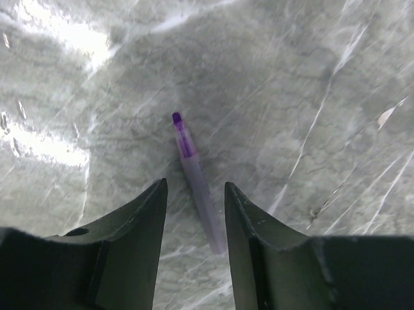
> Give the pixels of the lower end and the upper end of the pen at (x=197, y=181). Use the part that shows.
(x=221, y=253) and (x=174, y=112)
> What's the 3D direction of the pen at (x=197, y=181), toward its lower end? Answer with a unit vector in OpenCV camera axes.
(0.26, 0.88, 0.40)
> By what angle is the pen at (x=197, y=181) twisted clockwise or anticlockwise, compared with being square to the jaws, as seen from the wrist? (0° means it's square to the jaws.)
Anticlockwise by 17°
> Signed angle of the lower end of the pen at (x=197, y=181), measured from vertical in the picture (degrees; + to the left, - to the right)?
-18
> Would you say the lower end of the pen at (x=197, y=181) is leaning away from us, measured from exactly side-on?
Yes
